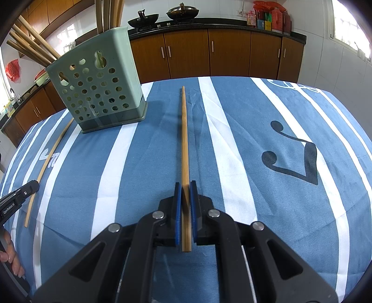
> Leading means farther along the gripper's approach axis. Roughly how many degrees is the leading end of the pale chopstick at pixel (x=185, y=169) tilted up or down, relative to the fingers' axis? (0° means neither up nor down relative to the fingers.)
up by 33°
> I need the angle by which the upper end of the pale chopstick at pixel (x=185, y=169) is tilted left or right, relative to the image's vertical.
left by 1°
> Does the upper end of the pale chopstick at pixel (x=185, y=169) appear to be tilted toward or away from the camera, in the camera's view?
away from the camera
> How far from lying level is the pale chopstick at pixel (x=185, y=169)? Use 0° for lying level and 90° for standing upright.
2°
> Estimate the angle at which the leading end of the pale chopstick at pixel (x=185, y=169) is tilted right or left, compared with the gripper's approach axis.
left by 1°
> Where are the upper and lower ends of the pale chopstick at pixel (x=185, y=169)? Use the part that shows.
(x=183, y=86) and (x=186, y=251)
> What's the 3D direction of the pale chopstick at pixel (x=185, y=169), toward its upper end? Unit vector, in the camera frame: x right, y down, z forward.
[-0.02, -0.74, 0.68]
